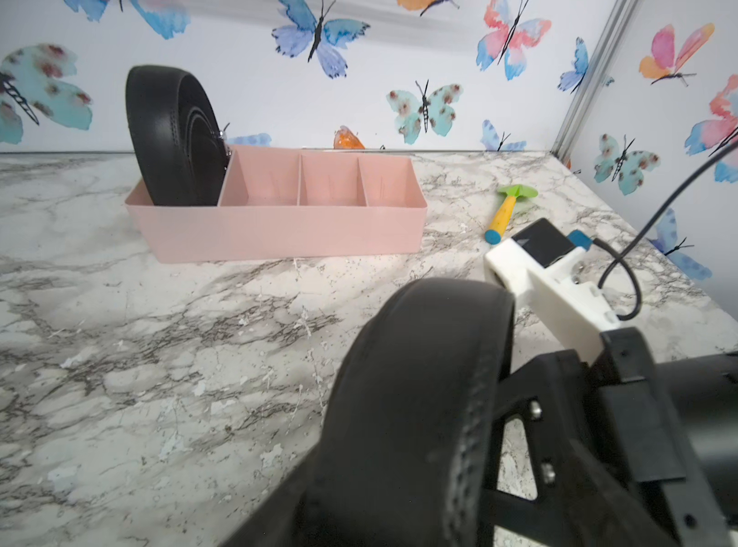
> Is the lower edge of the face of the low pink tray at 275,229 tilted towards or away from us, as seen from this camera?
away
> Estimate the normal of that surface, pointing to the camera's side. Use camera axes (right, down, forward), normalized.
[0.13, 0.75, -0.64]
